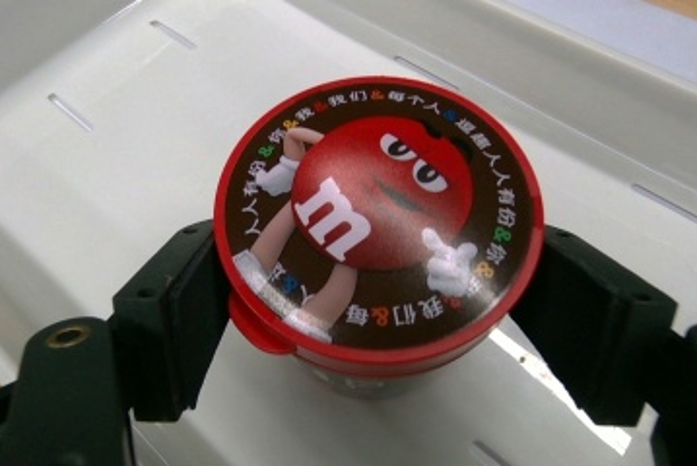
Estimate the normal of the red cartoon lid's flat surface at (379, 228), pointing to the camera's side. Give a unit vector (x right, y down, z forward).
x=-0.01, y=-0.41, z=-0.91
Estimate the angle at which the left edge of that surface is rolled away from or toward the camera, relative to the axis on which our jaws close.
away by 3 degrees
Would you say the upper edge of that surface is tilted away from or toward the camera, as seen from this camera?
away
